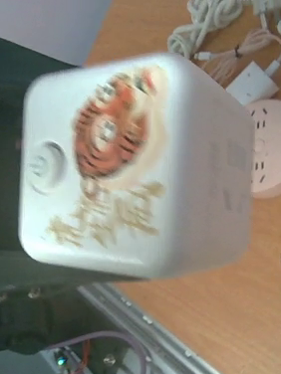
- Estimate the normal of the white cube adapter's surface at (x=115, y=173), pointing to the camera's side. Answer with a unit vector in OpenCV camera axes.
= [-0.54, -0.10, -0.84]
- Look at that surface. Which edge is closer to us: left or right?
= the right edge
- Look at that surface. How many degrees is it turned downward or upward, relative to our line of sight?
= upward by 9°
